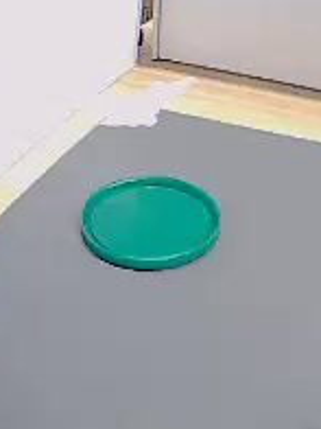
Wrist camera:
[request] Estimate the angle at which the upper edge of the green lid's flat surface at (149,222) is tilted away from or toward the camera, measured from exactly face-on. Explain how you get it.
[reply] Normal (right, down, forward): x=-0.01, y=-0.82, z=-0.57
Result: 54 degrees away
